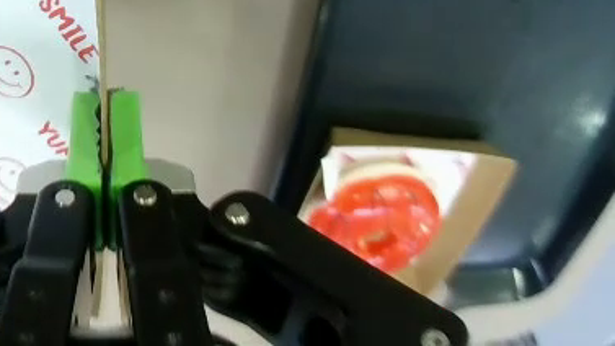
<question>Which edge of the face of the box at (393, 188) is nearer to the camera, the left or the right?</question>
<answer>left</answer>
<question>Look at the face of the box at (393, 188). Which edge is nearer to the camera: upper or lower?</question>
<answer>upper</answer>
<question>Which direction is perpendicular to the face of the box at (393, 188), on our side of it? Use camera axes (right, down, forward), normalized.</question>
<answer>[0.22, 0.54, -0.81]</answer>
